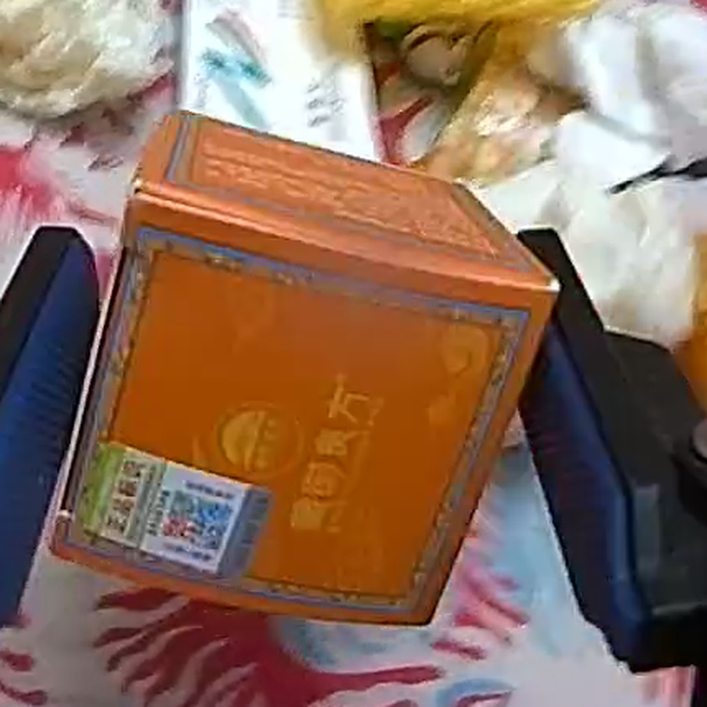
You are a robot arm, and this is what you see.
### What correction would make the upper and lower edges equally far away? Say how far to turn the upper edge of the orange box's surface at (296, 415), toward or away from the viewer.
turn it away from the viewer by 24°

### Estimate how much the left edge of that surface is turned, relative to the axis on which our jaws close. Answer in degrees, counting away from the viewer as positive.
-1

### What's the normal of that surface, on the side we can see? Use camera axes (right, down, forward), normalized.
(0.07, 0.36, -0.93)

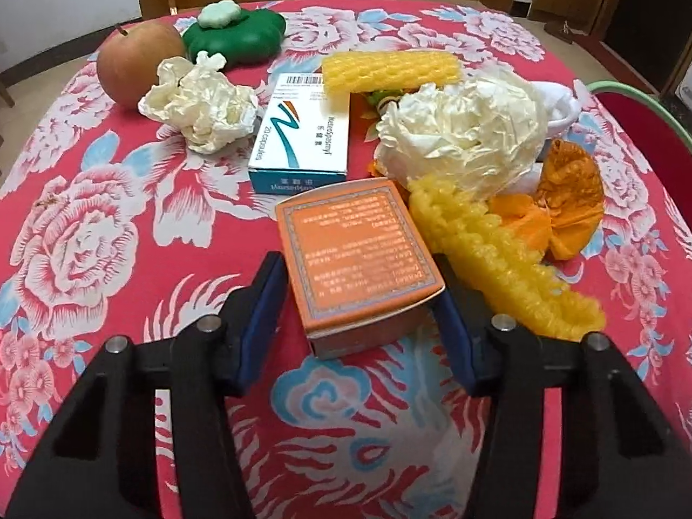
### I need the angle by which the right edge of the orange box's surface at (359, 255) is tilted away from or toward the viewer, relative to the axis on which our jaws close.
toward the viewer by 1°

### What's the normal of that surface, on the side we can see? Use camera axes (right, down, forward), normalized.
(-0.04, -0.43, -0.90)

